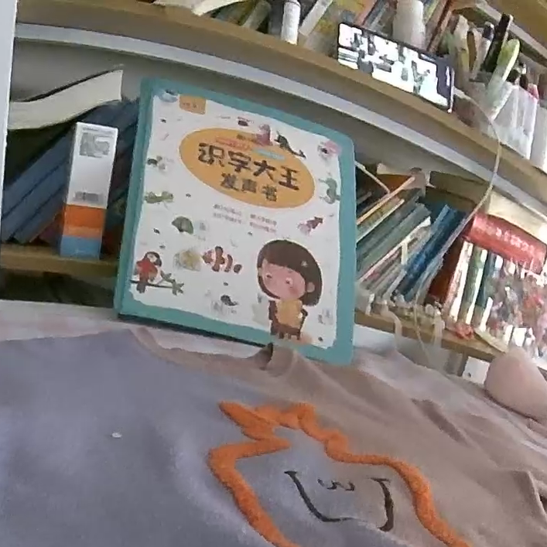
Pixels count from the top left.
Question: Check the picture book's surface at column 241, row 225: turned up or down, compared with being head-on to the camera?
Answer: Up

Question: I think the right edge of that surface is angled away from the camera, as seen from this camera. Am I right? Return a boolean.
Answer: True

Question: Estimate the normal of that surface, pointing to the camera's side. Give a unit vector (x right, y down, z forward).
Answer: [0.38, -0.32, -0.87]

